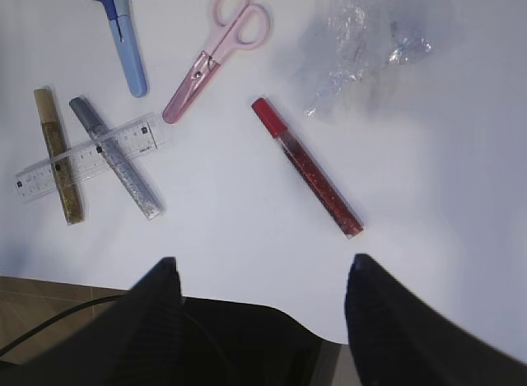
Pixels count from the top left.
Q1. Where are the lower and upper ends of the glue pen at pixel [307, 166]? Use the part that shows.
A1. [358, 233] and [257, 100]

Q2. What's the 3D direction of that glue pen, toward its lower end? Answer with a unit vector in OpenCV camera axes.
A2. x=0.60, y=0.80, z=-0.05

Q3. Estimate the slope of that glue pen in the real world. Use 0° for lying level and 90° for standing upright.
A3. 0°.

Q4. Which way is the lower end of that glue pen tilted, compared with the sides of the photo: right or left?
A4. Right.

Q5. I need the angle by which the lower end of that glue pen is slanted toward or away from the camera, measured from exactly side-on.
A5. Toward by 2°.

